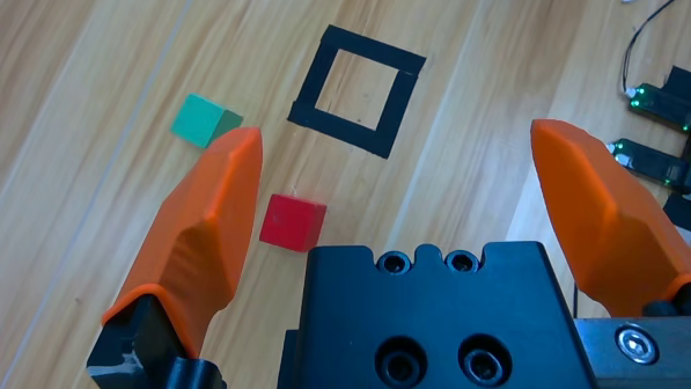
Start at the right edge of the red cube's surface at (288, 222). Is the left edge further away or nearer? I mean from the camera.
further away
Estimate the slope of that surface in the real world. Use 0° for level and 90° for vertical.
1 degree
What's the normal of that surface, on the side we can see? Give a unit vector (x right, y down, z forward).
x=-0.18, y=-0.06, z=-0.98
